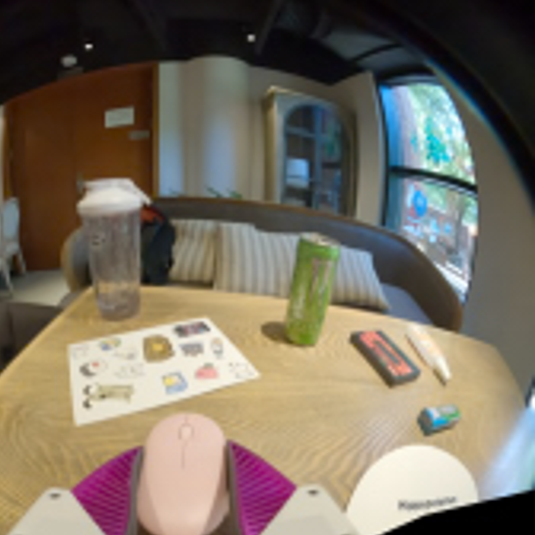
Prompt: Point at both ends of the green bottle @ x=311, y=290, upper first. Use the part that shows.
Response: x=321, y=235 and x=298, y=344

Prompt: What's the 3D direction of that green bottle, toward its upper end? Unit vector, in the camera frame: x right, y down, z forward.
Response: (0.14, -0.95, -0.29)

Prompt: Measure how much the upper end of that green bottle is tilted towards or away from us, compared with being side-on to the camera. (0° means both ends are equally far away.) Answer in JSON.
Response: {"direction": "towards", "degrees": 20}

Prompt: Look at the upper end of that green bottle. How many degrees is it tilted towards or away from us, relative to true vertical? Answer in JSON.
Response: {"direction": "none", "degrees": 0}

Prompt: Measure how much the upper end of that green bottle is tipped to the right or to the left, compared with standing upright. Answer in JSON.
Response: {"direction": "right", "degrees": 1}

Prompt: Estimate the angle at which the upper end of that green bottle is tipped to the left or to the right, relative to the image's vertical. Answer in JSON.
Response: {"direction": "right", "degrees": 12}

